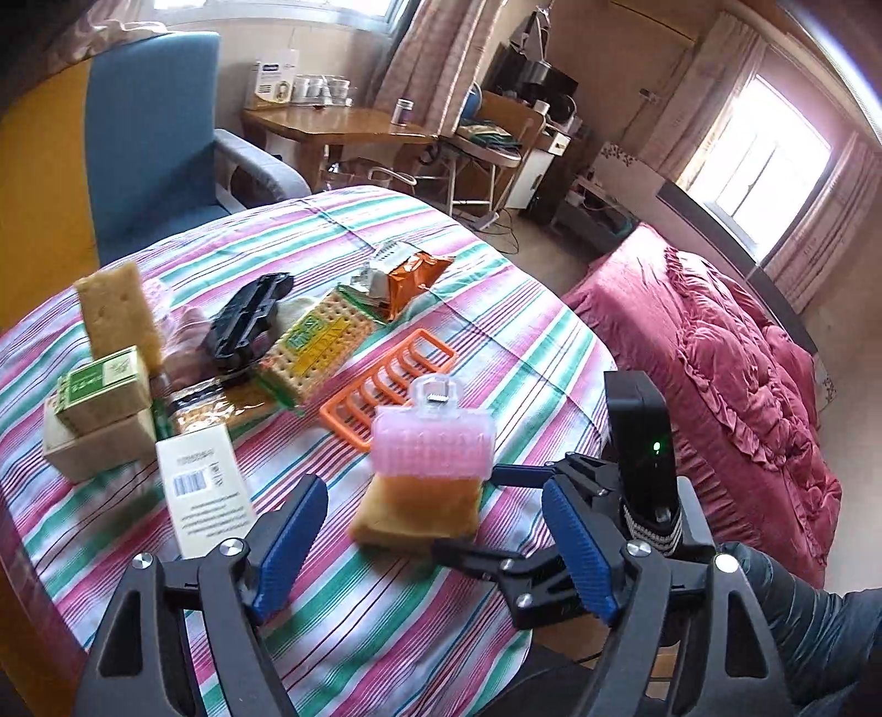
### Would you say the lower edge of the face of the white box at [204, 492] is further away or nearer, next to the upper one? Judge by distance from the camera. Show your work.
Normal (right, down, forward): [0.34, -0.67, -0.65]
Result: nearer

